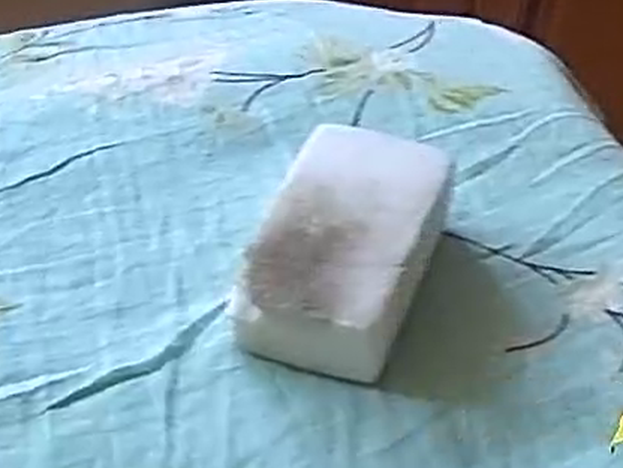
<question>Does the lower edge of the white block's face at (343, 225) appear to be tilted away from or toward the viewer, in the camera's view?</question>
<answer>toward</answer>
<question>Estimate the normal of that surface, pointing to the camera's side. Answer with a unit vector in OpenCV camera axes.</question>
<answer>(-0.02, -0.69, -0.72)</answer>
